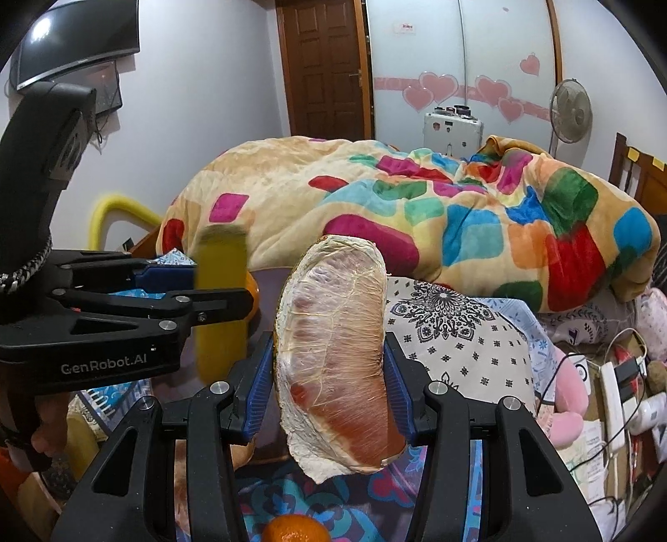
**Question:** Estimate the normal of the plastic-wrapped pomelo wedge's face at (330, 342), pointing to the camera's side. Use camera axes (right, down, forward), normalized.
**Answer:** (0.05, -0.40, -0.91)

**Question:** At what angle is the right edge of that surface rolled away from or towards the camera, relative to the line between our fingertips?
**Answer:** Away by 1°

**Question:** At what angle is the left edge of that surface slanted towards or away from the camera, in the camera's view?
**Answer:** Towards by 2°

